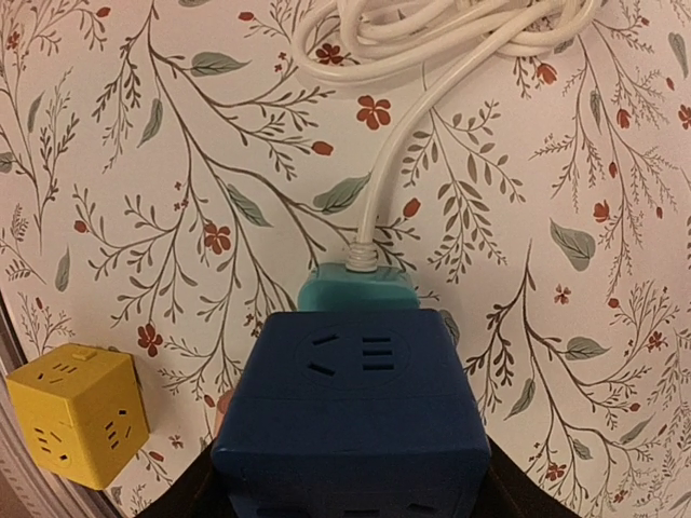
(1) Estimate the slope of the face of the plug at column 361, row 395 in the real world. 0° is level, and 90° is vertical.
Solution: 77 degrees
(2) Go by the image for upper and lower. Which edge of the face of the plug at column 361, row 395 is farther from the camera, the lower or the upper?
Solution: upper
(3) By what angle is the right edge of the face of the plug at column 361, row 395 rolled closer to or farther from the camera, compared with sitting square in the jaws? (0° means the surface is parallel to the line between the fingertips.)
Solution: 0 degrees
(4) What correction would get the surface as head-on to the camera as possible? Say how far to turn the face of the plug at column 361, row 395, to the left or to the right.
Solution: 0 degrees
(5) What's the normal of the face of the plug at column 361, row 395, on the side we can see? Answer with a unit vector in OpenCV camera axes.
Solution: [-0.02, -0.93, -0.37]
